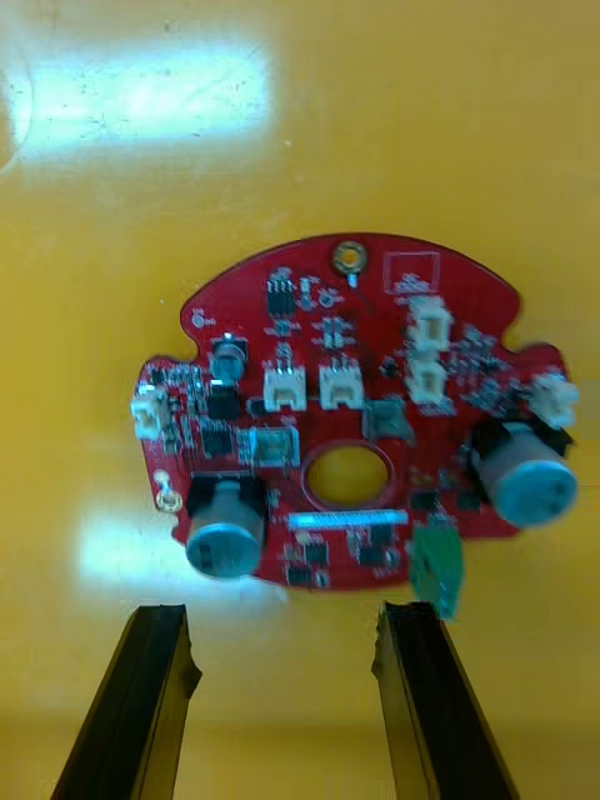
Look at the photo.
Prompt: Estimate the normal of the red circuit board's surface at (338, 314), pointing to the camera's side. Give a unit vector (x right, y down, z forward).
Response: [0.02, 0.48, -0.88]

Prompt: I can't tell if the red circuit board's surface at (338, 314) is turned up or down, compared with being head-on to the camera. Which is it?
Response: down

